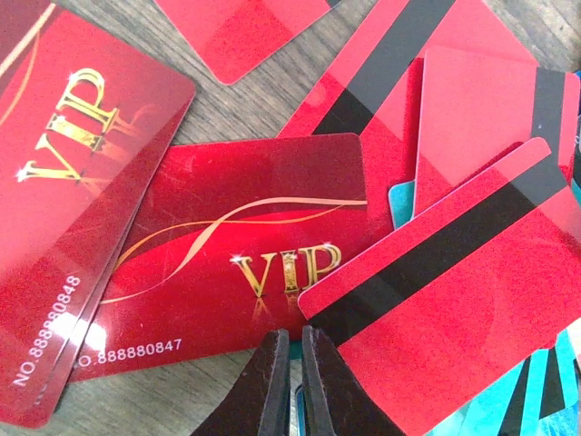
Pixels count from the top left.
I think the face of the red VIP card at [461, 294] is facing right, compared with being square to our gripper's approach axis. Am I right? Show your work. Normal (right, down, forward): (0.16, 0.05, -0.99)
Fingers: (0.01, -0.41, 0.91)
Result: Yes
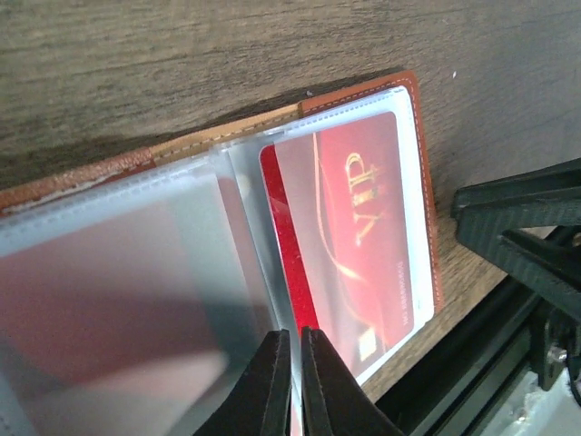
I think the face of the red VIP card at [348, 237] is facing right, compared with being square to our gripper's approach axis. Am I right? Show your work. Normal (right, down, forward): (0.60, 0.15, -0.79)
Fingers: (0.01, -0.41, 0.91)
Result: Yes
